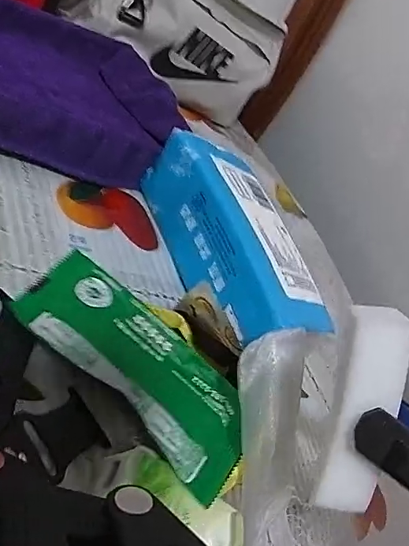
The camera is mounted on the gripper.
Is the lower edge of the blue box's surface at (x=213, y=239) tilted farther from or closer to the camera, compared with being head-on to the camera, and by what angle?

closer by 7°

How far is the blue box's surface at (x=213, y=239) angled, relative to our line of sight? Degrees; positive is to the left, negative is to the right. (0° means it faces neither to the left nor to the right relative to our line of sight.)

41

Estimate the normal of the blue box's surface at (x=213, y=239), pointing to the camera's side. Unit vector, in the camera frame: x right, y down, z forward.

(-0.66, -0.06, -0.75)

